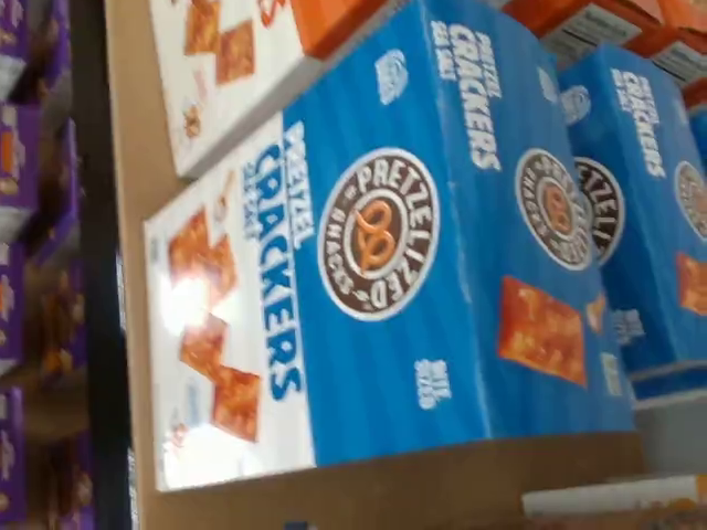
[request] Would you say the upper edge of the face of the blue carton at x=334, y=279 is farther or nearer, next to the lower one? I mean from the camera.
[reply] Farther
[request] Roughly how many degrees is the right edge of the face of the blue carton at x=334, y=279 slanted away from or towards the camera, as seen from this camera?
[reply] Towards by 52 degrees
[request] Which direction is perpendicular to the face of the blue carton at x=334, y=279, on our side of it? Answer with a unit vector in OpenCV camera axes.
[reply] (-0.76, -0.13, -0.64)
